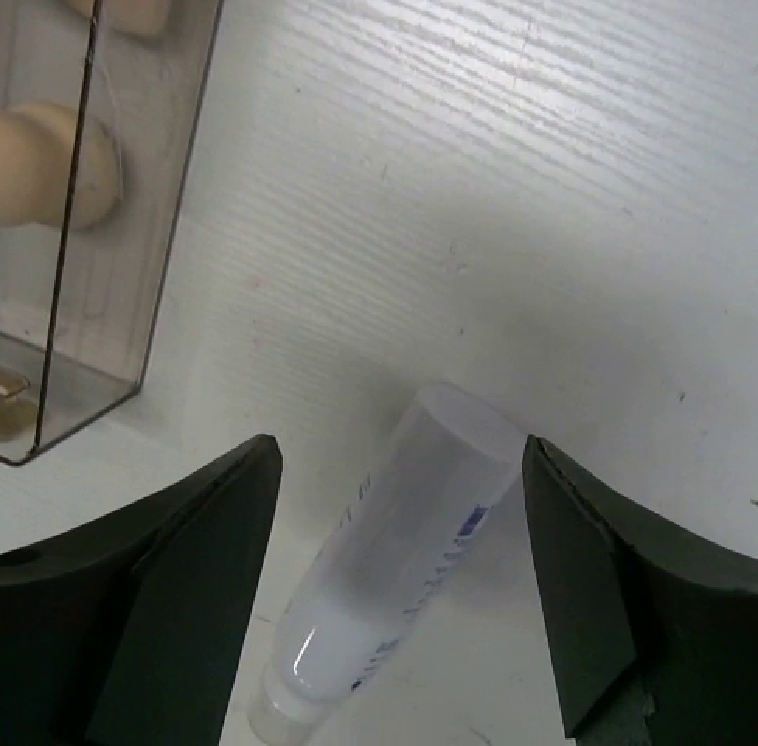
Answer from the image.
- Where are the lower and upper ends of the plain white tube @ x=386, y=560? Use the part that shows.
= x=267, y=743 and x=487, y=404
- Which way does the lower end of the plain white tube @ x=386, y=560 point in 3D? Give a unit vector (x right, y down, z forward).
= (-0.46, 0.82, 0.35)
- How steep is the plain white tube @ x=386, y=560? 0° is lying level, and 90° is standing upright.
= 1°.
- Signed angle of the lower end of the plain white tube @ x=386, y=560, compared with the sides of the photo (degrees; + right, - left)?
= -33
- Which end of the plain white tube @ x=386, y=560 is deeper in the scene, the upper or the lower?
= The lower end.
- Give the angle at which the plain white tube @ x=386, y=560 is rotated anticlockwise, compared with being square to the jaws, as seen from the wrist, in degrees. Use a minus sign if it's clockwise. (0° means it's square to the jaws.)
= -32
